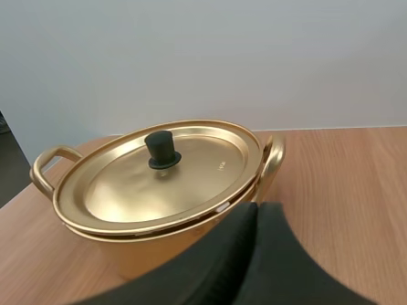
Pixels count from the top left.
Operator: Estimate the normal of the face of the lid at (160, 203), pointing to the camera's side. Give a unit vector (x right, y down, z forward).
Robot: (-0.20, -0.85, -0.48)
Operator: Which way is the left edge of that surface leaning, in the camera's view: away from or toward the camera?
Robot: away
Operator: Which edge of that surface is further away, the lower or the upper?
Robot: upper
